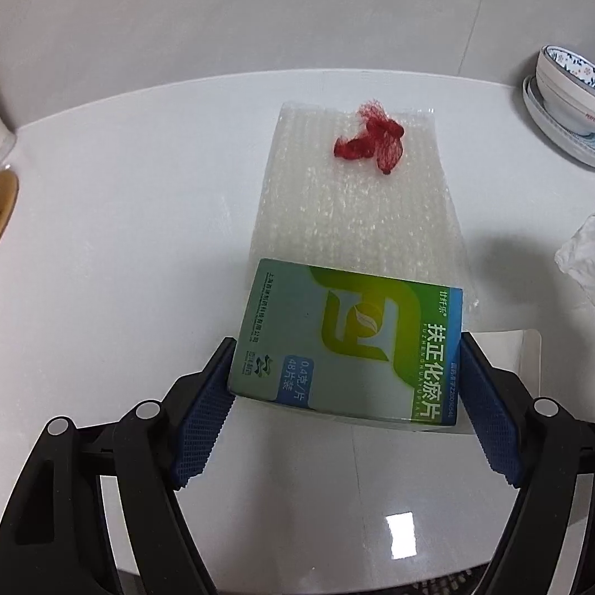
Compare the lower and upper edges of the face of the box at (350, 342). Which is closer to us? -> The lower edge
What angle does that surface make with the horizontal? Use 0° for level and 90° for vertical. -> 3 deg
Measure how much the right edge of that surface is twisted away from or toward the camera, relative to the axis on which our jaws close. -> 4 deg away from the camera
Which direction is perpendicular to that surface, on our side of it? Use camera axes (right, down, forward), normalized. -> [-0.05, -0.32, -0.95]
